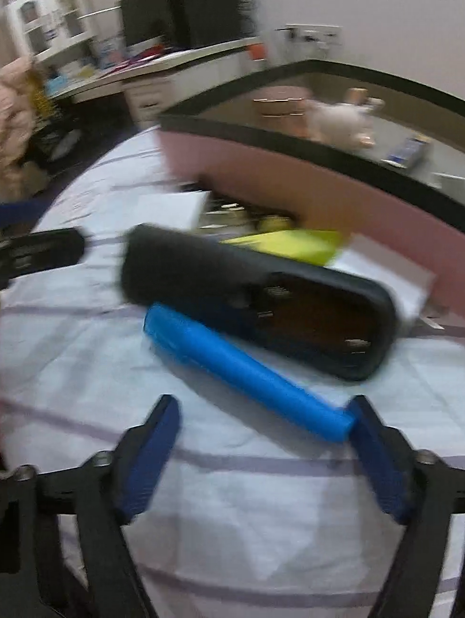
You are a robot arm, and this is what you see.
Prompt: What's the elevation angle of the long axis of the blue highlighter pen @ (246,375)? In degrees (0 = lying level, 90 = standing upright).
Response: 0°

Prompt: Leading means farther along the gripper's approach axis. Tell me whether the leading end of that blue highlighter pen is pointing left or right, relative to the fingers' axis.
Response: left

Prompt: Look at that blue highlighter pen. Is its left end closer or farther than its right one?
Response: farther

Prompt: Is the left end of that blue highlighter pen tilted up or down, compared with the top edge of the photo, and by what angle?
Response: up by 32°

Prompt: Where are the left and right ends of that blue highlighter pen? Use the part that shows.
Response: (147,310) and (348,434)

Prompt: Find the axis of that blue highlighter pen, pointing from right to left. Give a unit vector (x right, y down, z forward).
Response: x=-0.79, y=-0.43, z=0.44

